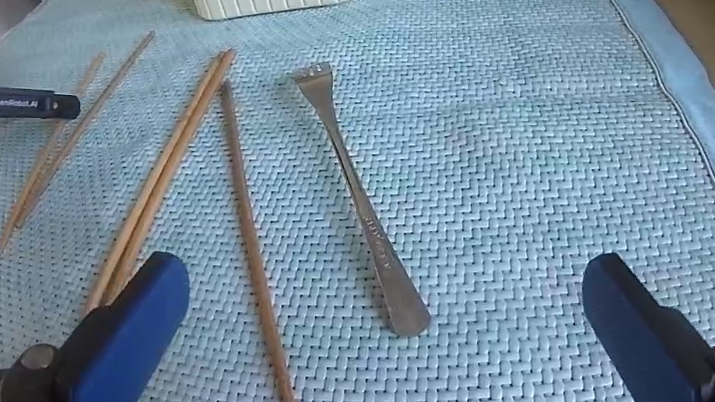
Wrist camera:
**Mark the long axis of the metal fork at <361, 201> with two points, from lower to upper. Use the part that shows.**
<417, 333> and <307, 66>

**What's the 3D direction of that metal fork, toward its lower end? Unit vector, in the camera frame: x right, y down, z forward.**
[0.27, 0.69, -0.67]

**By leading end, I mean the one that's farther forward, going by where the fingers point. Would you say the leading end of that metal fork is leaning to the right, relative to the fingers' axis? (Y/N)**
N

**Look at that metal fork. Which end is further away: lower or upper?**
upper

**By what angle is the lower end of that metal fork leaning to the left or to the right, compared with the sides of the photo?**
22° right

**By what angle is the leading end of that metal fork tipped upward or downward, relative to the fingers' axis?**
21° up

